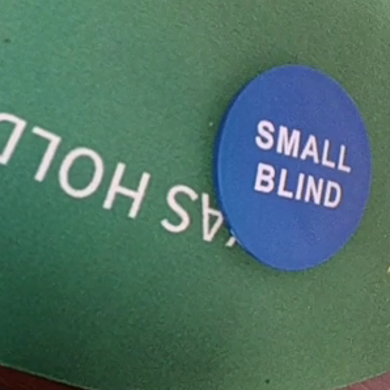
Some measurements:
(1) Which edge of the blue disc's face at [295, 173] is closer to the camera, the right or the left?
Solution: the left edge
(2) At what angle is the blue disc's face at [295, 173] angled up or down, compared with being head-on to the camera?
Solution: down by 5°
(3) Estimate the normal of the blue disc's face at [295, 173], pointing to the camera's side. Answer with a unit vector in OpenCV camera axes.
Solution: [0.38, 0.11, -0.92]
